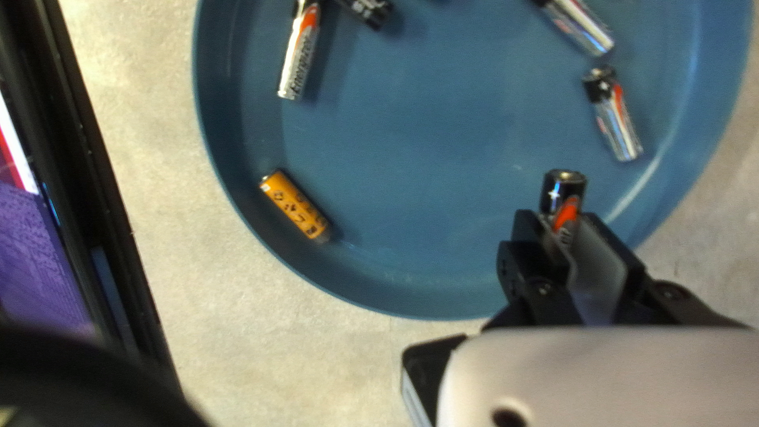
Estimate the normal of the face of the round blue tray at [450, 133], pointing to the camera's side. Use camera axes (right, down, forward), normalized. [0.02, 0.44, -0.90]
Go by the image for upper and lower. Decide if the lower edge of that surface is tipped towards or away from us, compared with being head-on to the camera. away
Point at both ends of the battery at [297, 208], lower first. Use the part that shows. [328, 239] and [265, 175]
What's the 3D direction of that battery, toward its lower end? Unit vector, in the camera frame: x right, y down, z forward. [0.62, 0.70, 0.35]
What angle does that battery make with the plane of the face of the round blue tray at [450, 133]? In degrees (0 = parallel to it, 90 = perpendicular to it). 1 degree
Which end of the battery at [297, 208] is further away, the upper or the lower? lower
